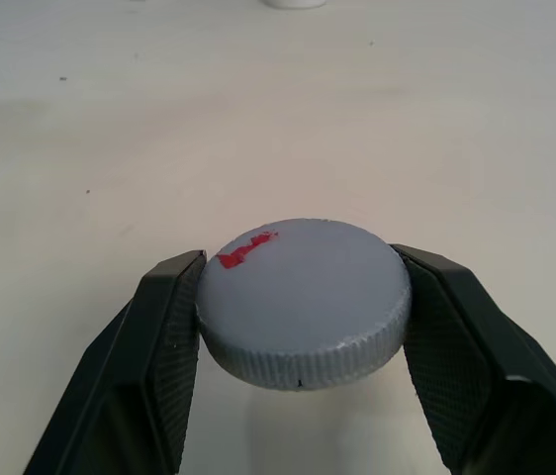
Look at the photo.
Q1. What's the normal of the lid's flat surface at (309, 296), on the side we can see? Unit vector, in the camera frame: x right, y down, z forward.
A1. [-0.06, -0.79, -0.61]

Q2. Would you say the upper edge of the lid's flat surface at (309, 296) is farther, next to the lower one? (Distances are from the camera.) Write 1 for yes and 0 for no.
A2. 1

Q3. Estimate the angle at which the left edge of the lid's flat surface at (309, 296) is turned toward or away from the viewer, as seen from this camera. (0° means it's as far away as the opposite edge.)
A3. 1° away

